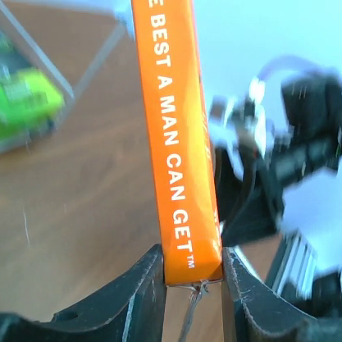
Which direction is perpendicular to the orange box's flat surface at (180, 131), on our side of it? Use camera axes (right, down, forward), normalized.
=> (-0.13, -0.09, -0.99)
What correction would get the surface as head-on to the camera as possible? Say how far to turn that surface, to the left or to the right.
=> Turn it 6° right.
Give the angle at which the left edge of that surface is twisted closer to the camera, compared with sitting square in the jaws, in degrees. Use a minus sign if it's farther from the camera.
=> -1
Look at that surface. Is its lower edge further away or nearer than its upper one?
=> Nearer.
